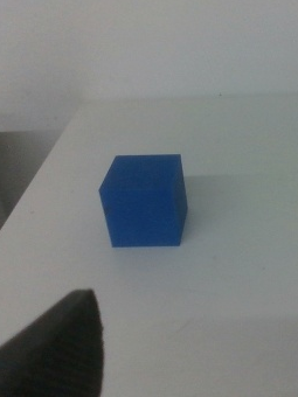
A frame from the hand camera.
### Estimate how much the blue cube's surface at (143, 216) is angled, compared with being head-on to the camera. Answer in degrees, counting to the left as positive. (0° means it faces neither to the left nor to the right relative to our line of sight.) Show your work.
Normal (right, down, forward): x=-0.15, y=0.59, z=-0.80
Result: 12

